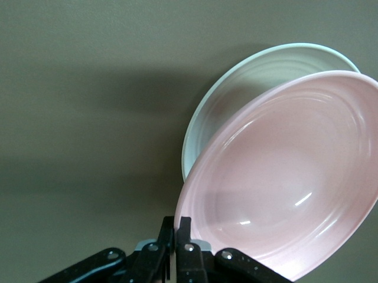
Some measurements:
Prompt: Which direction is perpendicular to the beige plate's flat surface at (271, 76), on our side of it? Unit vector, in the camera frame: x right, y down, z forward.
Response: [0.26, 0.44, -0.86]

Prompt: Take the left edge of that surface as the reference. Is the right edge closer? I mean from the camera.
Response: No

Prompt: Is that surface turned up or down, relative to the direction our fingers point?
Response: Down

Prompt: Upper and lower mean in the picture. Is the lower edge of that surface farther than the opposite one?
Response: Yes

